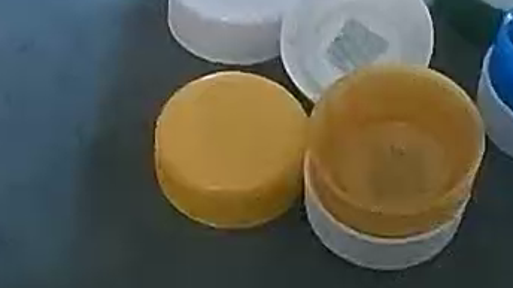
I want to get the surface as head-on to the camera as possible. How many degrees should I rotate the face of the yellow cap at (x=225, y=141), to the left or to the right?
turn it to the right by 3 deg

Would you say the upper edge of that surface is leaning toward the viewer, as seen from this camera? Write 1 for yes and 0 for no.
0

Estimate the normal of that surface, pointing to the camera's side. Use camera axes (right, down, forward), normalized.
x=-0.01, y=-0.60, z=-0.80

